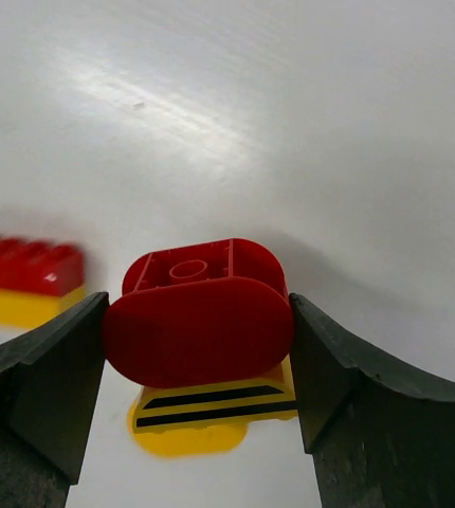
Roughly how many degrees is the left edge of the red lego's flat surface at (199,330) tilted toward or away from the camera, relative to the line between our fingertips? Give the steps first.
Normal (right, down, forward): (-0.04, 0.31, -0.95)
Line between the fingertips: (1.00, 0.00, 0.03)
Result: away from the camera by 3°
